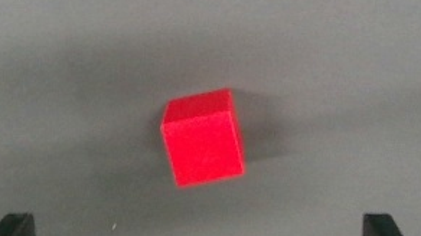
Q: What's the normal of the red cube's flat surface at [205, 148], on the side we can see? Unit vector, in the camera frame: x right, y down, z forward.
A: [-0.02, 0.38, -0.93]
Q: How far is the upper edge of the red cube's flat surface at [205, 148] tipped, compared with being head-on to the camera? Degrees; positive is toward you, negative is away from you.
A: 25
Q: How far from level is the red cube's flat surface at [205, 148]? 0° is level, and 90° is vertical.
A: 1 deg
